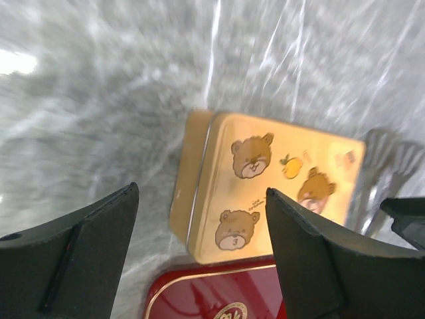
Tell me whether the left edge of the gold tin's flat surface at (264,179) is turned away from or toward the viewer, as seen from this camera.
toward the viewer
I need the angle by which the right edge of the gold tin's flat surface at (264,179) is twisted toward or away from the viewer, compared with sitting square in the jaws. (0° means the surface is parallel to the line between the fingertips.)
away from the viewer by 32 degrees
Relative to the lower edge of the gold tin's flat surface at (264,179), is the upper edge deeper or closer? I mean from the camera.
closer
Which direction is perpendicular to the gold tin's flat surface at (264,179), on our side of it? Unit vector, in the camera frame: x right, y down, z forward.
(0.52, 0.22, -0.83)
